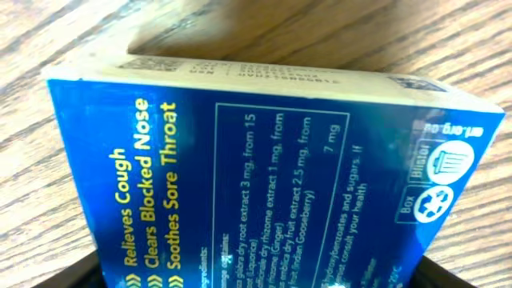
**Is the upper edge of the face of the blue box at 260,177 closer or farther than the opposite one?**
closer

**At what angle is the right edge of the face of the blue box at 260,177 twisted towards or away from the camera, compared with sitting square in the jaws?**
2° away from the camera

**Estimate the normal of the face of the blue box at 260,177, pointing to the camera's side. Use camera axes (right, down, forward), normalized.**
x=0.04, y=0.38, z=-0.92

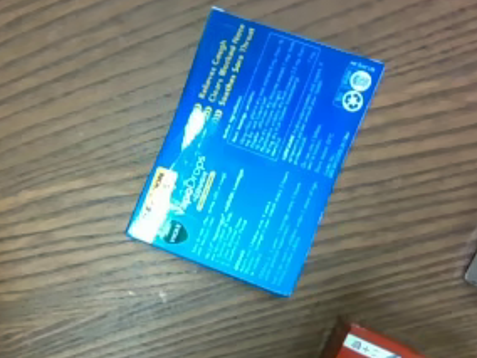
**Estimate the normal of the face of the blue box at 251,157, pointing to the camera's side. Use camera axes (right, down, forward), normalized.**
x=0.05, y=-0.14, z=-0.99

